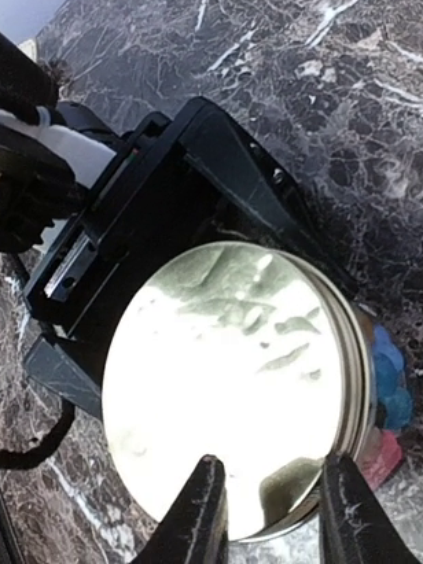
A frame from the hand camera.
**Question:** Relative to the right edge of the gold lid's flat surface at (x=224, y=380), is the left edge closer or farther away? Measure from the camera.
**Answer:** Farther away

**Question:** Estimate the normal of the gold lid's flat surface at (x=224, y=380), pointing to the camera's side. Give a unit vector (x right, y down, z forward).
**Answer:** [-0.60, -0.25, -0.76]

